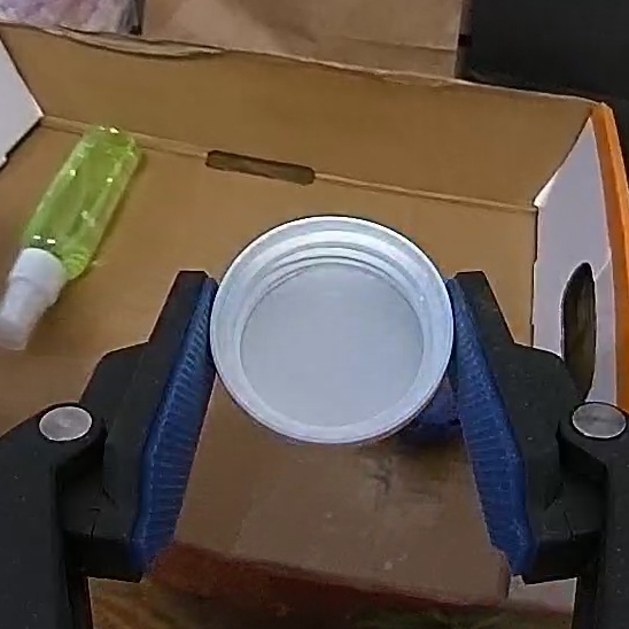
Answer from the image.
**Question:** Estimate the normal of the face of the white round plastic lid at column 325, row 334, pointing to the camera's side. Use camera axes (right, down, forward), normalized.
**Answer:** x=-0.03, y=-0.36, z=-0.93

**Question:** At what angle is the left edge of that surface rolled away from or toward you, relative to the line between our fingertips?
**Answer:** 0 degrees.

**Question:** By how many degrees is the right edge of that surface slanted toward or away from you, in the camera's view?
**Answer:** Toward by 1 degree.

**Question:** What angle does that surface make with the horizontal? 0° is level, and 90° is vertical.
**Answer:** 18 degrees.

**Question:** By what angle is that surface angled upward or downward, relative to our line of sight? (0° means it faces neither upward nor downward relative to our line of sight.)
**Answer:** Up by 19 degrees.

